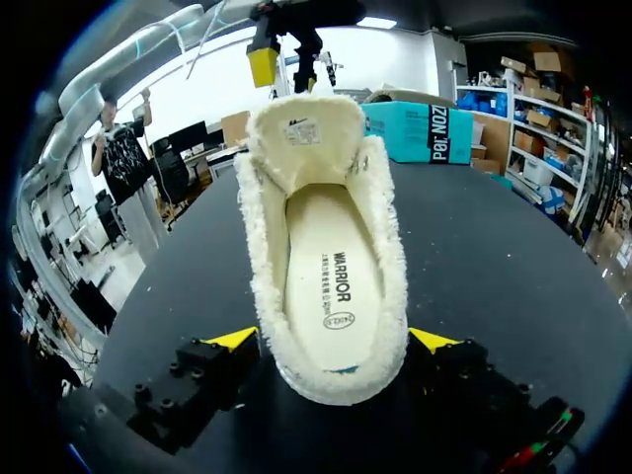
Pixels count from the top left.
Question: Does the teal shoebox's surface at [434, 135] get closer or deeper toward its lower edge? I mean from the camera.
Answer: Deeper.

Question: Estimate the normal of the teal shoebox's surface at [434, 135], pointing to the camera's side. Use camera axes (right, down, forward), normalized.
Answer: [0.04, 0.56, -0.83]

